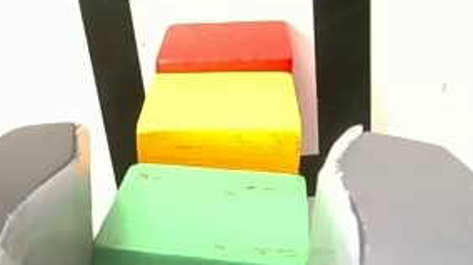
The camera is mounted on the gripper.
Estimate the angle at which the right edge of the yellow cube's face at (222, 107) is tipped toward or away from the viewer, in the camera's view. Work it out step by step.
Normal (right, down, forward): [0.00, -0.90, -0.43]
Result: toward by 2°
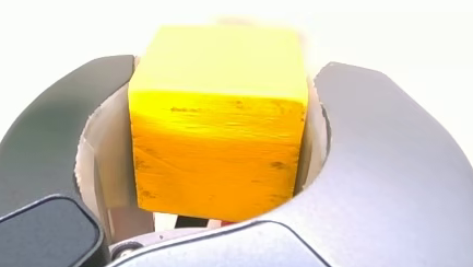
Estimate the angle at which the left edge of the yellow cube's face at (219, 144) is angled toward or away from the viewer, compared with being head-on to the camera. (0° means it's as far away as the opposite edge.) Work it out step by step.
Normal (right, down, forward): [-0.02, 0.54, -0.84]
Result: away by 4°
